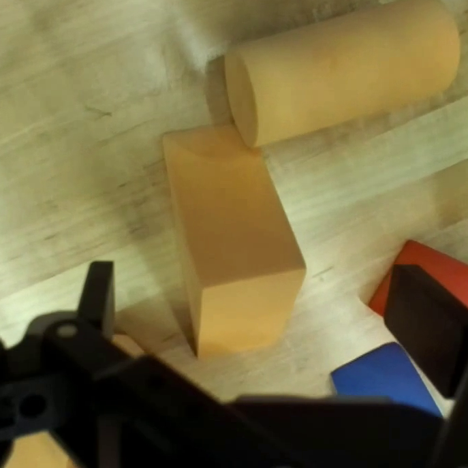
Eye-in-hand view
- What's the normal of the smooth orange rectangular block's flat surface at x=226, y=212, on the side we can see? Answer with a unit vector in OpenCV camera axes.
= (0.10, -0.48, -0.87)
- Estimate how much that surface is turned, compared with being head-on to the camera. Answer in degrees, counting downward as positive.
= -32
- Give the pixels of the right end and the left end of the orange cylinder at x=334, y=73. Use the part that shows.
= x=458, y=31 and x=230, y=108
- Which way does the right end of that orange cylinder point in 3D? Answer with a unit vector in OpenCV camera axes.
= (0.93, -0.33, 0.17)
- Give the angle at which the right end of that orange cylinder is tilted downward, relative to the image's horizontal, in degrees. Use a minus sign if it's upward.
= -19
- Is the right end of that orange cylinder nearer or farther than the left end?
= Farther.
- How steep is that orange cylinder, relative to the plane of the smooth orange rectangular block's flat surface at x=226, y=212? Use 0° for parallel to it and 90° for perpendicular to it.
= 6 degrees.
